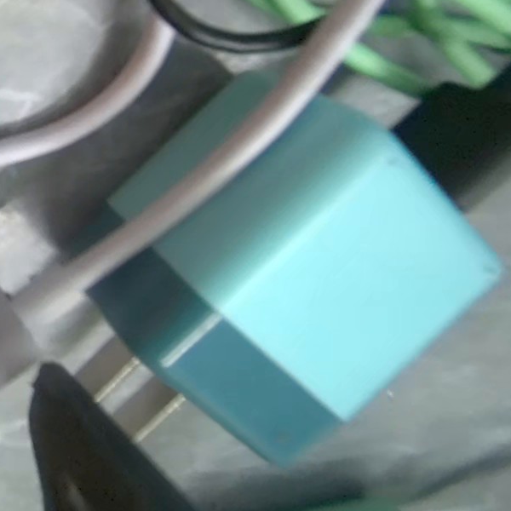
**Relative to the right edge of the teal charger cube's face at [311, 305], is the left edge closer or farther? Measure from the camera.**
closer

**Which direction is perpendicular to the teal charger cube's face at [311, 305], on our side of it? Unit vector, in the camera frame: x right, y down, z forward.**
x=0.62, y=0.48, z=-0.62

